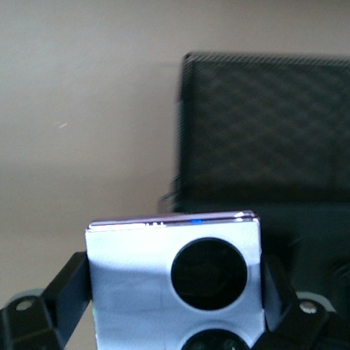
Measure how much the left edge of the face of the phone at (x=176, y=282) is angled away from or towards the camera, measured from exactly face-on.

4 deg away from the camera

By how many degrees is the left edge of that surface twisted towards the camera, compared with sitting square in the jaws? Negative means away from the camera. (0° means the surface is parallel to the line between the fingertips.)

-1

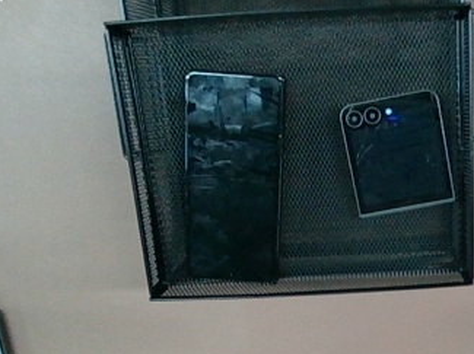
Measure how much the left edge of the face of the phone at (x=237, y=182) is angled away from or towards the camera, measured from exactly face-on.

16 deg away from the camera

